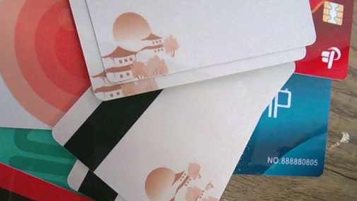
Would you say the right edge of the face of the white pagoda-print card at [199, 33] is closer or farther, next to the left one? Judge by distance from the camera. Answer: farther
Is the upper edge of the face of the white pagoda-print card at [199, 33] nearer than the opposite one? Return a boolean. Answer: false
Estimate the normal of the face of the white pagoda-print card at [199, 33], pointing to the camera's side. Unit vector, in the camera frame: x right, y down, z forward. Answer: x=0.41, y=-0.18, z=-0.89
